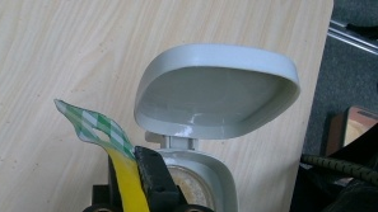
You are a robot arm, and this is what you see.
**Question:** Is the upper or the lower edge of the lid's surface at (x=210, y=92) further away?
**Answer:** The lower edge

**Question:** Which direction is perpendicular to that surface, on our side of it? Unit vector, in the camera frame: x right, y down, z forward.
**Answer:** x=0.05, y=0.88, z=-0.46

